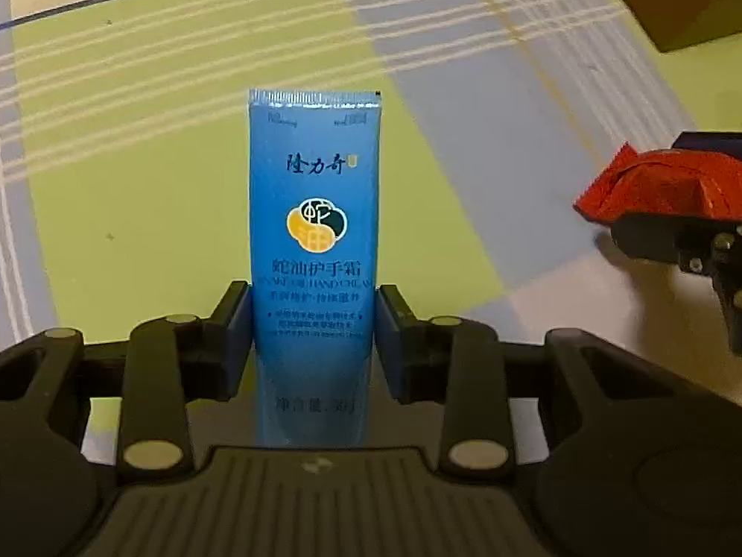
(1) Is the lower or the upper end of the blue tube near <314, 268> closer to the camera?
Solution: upper
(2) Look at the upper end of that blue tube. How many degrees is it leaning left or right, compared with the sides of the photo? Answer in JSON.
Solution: {"direction": "left", "degrees": 1}
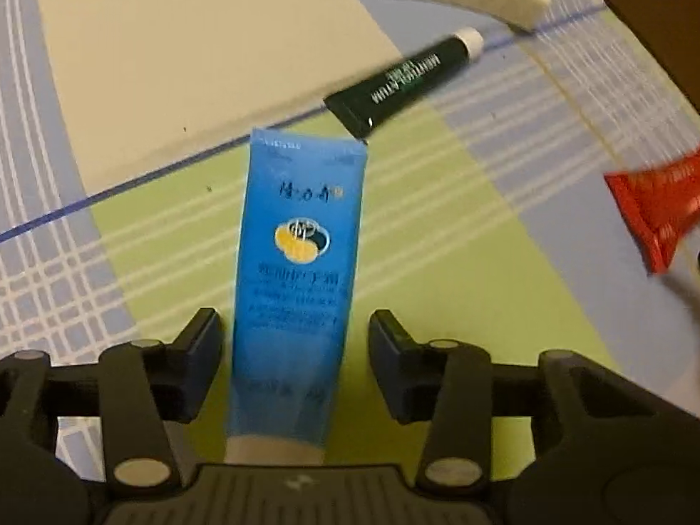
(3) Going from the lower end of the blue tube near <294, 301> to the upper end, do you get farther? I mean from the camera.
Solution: nope
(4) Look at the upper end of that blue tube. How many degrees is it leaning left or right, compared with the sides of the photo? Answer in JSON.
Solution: {"direction": "right", "degrees": 6}
